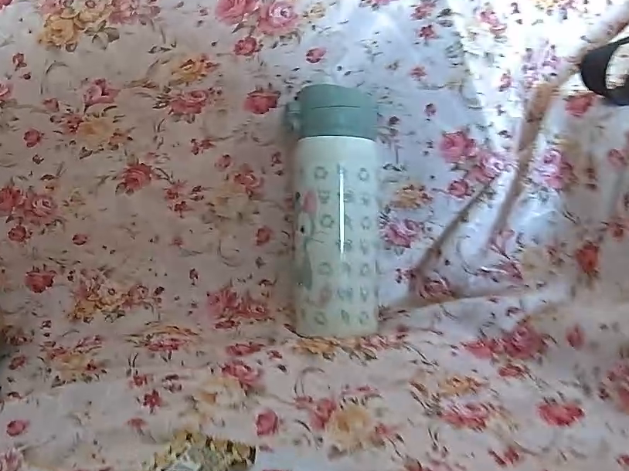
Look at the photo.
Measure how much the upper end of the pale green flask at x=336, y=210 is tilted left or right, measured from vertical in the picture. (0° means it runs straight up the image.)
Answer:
left by 1 degree
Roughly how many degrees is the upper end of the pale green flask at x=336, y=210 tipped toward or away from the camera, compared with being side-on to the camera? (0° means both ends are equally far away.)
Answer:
away by 3 degrees
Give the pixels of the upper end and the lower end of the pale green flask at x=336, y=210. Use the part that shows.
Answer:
x=331, y=83 and x=337, y=338
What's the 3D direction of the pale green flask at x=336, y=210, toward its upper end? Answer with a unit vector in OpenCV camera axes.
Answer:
[-0.01, -1.00, 0.00]
